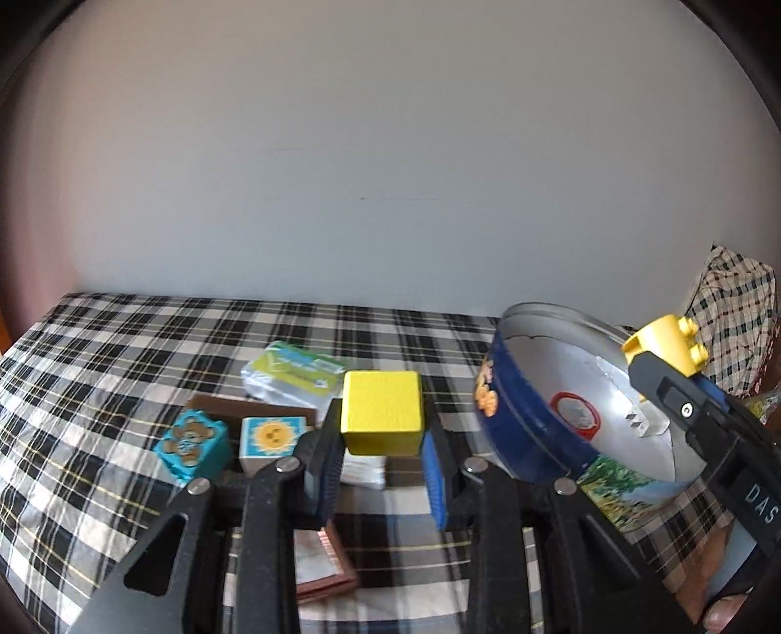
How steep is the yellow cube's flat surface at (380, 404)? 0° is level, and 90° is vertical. 24 degrees
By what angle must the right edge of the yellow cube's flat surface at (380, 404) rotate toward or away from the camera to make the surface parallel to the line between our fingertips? turn it away from the camera by 4 degrees
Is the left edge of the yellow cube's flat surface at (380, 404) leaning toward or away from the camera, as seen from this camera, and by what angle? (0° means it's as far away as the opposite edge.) away from the camera by 4 degrees
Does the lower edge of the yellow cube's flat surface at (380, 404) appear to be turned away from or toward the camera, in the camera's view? toward the camera
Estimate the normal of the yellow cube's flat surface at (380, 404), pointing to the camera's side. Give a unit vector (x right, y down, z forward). (-0.04, -0.65, -0.76)
